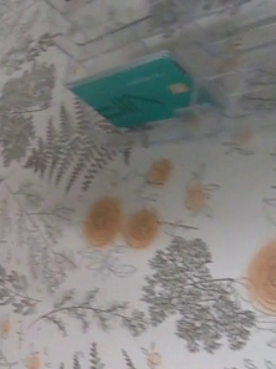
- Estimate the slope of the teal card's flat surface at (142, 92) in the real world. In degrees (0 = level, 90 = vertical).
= 78°
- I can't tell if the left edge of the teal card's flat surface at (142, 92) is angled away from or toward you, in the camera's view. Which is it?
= away
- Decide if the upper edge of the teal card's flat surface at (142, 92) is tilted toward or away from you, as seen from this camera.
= toward
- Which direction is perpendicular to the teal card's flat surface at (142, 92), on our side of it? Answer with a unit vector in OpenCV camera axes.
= [-0.33, 0.87, -0.38]
